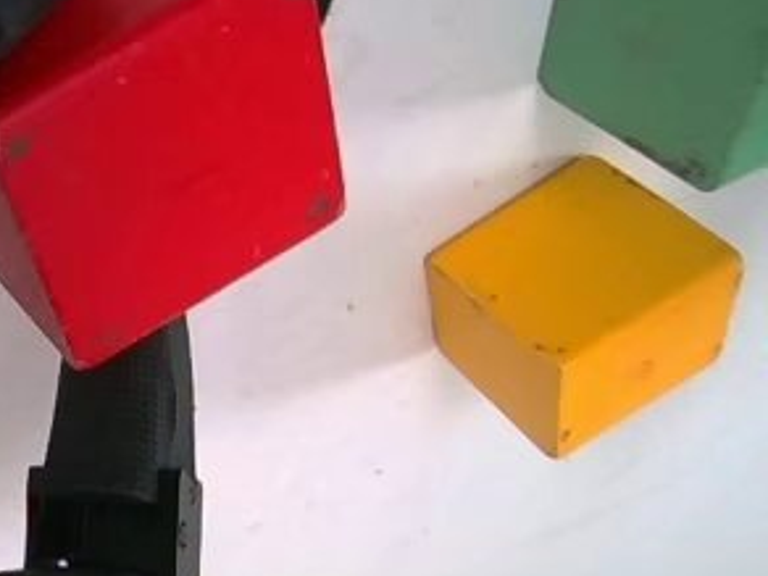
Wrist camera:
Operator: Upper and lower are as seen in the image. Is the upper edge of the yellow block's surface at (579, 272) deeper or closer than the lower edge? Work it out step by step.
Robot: Normal (right, down, forward): x=-0.05, y=-0.61, z=-0.79
Result: deeper
